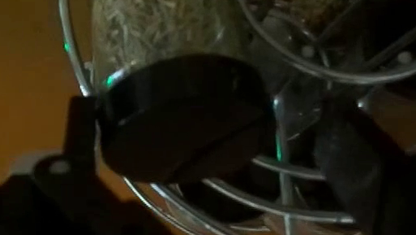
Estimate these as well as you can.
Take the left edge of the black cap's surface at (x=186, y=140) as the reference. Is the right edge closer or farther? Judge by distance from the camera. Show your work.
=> Normal (right, down, forward): [0.19, 0.82, -0.55]
Result: farther
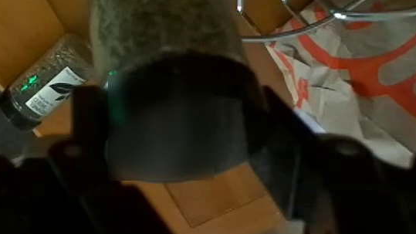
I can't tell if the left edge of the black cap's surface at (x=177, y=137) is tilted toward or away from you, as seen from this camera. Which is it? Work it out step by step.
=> Normal (right, down, forward): [0.27, 0.64, -0.72]
Result: toward
